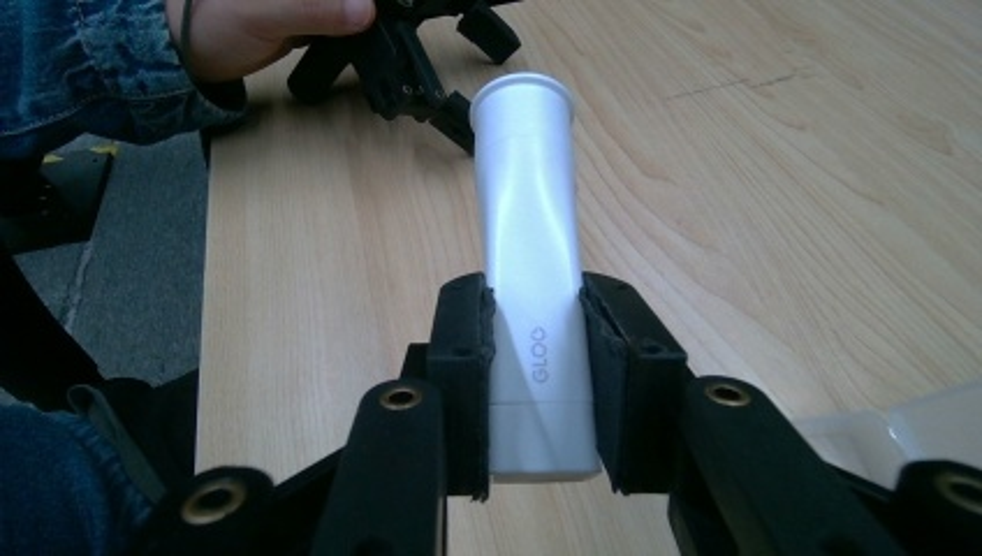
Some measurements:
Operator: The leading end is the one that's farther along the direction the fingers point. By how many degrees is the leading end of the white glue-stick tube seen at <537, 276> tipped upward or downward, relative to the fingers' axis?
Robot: 57 degrees up
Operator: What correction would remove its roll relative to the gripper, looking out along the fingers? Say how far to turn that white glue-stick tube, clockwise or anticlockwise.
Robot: turn it 2 degrees clockwise
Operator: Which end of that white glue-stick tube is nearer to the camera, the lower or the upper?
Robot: lower
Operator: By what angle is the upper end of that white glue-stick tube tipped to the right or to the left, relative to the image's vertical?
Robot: 3 degrees left
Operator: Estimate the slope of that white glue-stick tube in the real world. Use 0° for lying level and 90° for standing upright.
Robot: 20 degrees
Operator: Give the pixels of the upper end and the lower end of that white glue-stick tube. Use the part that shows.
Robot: <526, 73> and <548, 480>
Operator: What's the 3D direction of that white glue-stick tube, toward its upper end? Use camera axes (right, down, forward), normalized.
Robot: x=-0.03, y=-0.97, z=0.26
